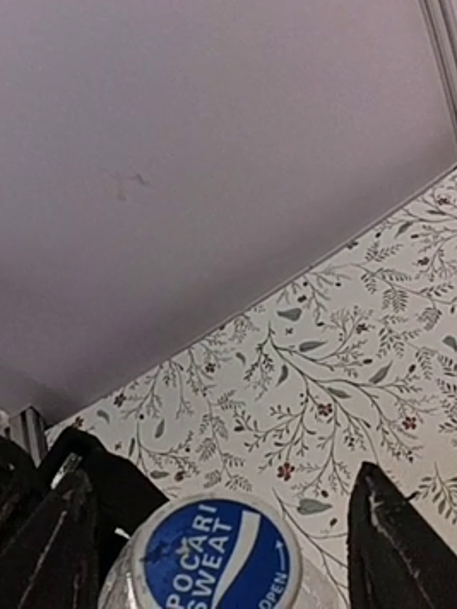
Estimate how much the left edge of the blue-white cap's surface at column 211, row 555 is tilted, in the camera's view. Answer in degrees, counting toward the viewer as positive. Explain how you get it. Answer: Normal (right, down, forward): (0.04, -0.59, -0.81)
Result: 1
